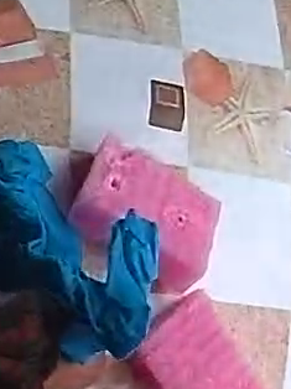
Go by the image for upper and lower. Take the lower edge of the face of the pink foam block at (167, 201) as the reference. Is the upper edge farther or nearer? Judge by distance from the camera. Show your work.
Normal (right, down, forward): [0.48, -0.47, -0.74]
Result: farther

